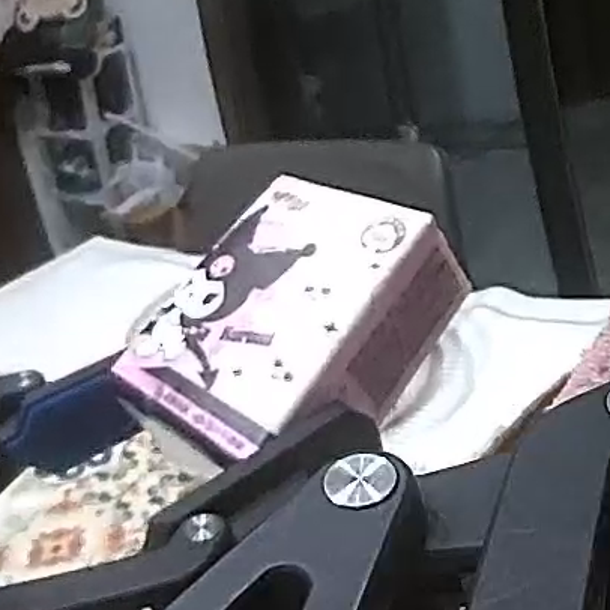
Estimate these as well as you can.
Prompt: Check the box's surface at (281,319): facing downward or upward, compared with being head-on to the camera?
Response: upward

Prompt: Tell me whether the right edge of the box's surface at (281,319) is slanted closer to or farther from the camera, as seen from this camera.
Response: closer to the camera

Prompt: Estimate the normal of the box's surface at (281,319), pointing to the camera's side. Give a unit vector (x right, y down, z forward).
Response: [-0.42, -0.62, -0.66]

